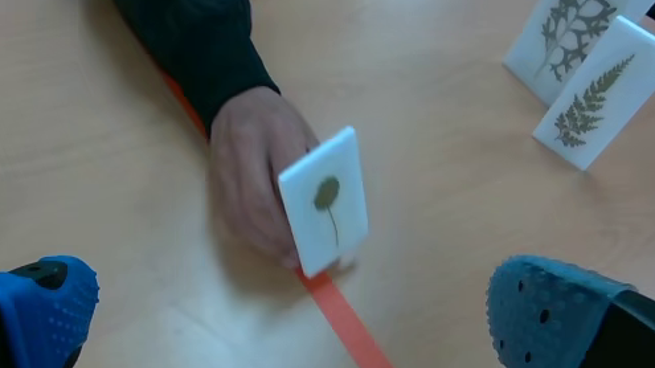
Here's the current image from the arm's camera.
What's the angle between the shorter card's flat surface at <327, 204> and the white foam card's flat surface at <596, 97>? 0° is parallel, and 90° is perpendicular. 85 degrees
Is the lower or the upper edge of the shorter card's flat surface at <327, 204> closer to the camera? Upper
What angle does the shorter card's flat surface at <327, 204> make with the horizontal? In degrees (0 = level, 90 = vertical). 66 degrees
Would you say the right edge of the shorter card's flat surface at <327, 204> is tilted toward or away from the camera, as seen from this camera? Away
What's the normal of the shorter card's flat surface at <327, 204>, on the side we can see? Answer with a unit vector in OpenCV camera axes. x=0.66, y=0.32, z=-0.68
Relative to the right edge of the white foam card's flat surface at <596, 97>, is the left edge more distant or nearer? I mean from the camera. More distant
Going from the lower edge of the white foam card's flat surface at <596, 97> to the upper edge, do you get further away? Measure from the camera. No
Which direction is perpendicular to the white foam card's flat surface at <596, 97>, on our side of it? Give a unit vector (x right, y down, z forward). x=-0.68, y=0.34, z=-0.64
